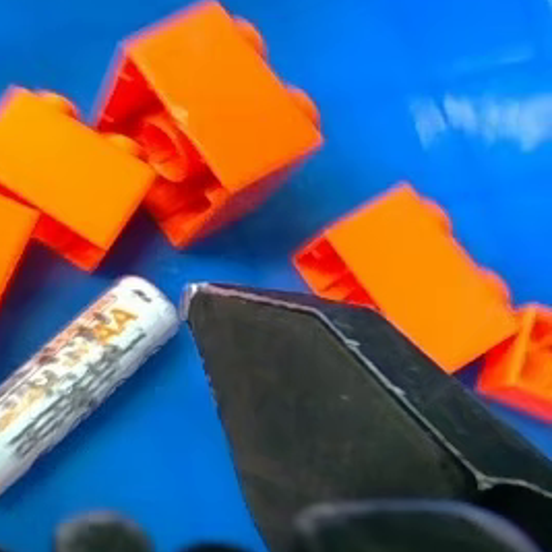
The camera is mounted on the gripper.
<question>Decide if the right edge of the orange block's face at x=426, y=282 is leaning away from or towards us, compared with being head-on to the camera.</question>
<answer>Away.</answer>
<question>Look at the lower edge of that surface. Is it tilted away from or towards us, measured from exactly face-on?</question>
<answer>Towards.</answer>
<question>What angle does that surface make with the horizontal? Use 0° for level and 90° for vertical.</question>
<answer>2°.</answer>
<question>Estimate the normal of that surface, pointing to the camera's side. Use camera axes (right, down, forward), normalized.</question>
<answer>(0.36, -0.29, -0.89)</answer>
